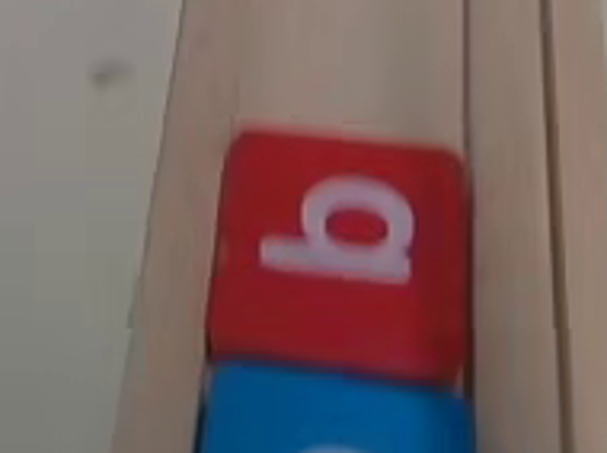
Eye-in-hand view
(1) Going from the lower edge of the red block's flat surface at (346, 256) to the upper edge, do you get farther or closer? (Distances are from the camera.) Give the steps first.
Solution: Normal (right, down, forward): (0.14, -0.49, -0.86)
Result: farther
